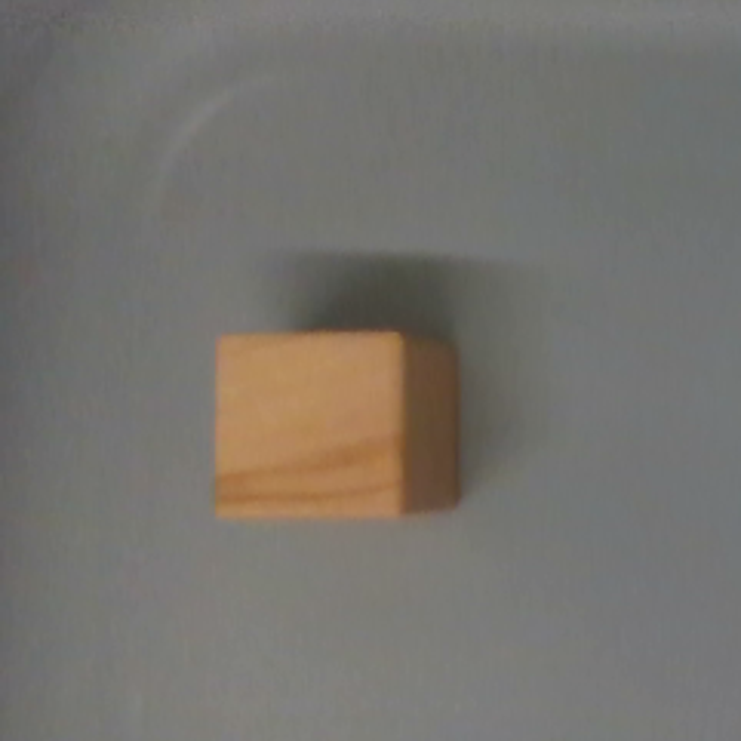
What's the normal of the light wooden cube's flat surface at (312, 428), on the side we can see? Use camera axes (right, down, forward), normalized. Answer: (-0.32, -0.06, -0.95)
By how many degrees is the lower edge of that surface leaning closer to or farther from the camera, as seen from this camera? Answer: 2 deg closer
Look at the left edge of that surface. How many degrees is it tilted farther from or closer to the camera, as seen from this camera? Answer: 20 deg farther
